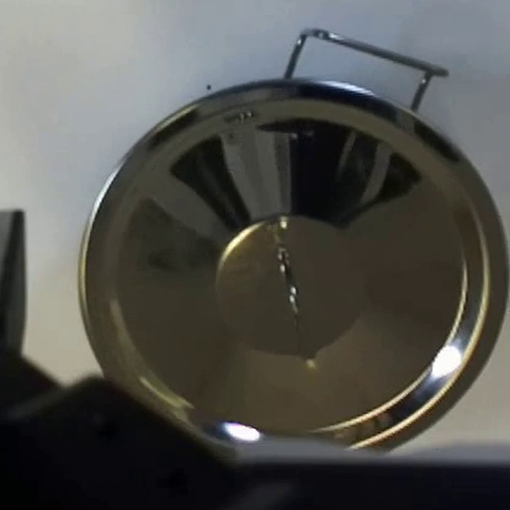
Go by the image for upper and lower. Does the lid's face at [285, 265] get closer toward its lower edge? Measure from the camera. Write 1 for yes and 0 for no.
0
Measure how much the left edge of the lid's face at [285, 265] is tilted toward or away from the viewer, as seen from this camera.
Toward by 4 deg
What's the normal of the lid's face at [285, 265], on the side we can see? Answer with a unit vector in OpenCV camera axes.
(0.04, 0.35, -0.93)
